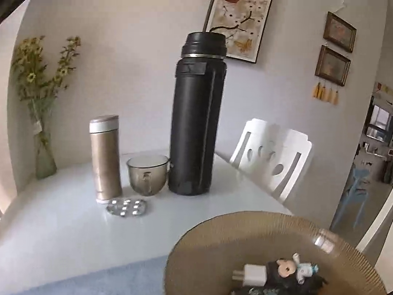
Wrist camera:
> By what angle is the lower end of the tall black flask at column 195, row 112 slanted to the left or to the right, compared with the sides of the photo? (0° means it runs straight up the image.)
8° left
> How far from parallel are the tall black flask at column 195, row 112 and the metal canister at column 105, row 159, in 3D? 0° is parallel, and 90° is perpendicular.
2°
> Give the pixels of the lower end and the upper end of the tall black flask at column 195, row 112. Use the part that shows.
column 187, row 195 and column 210, row 32
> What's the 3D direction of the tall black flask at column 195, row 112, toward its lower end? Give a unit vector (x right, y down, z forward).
x=-0.09, y=0.98, z=0.20
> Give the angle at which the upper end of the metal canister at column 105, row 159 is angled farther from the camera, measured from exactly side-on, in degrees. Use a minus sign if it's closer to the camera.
-15
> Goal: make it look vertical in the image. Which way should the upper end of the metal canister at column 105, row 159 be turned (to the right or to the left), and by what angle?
Turn it 4° right
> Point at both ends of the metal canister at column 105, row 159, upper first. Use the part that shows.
column 104, row 115 and column 110, row 202
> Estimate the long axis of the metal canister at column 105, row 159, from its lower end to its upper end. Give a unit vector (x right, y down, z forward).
x=0.06, y=-0.97, z=-0.23
